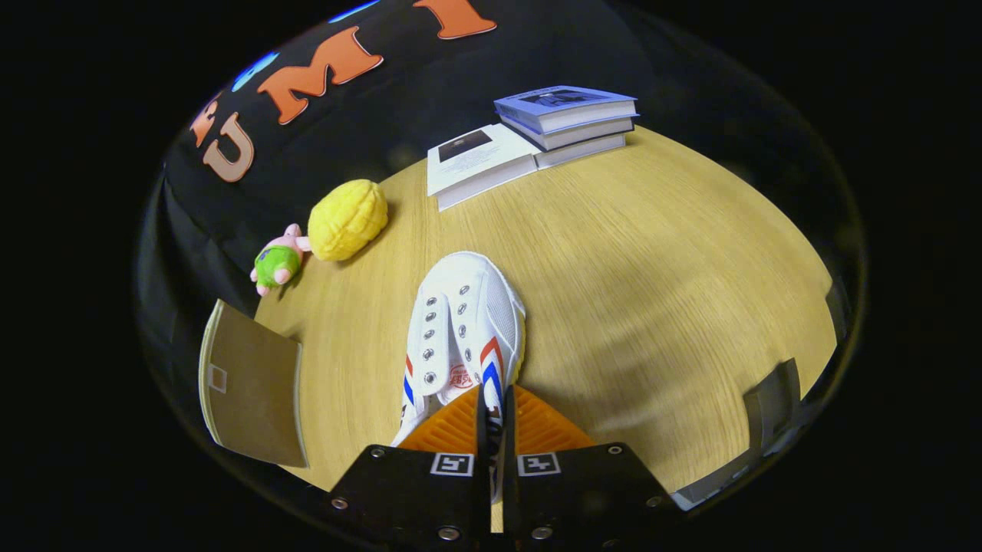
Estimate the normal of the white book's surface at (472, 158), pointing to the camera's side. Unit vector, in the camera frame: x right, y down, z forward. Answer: [-0.38, -0.53, -0.76]
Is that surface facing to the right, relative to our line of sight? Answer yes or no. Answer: no
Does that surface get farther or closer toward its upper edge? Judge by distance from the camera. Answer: farther
